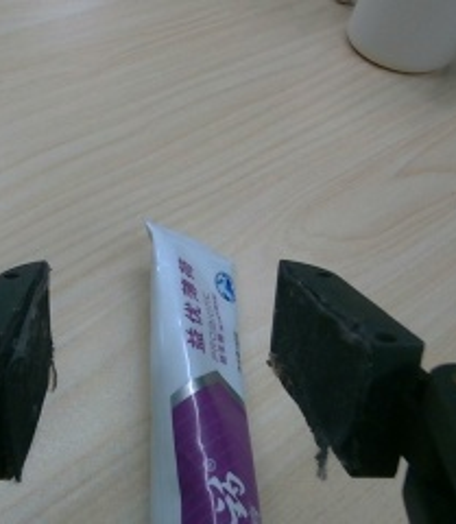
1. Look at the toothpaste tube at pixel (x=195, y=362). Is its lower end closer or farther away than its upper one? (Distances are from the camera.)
Closer.
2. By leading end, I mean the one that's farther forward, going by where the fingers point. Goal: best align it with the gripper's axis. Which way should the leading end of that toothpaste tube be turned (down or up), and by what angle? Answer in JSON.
{"turn": "down", "degrees": 34}
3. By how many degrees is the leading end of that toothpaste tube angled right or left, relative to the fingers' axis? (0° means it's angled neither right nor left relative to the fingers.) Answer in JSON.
{"direction": "right", "degrees": 2}
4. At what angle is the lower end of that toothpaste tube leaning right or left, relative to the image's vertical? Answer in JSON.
{"direction": "right", "degrees": 3}
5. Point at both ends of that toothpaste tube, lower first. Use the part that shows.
(x=204, y=523) and (x=186, y=220)
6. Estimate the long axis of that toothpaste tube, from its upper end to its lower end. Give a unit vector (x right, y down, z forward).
x=0.10, y=0.78, z=-0.62
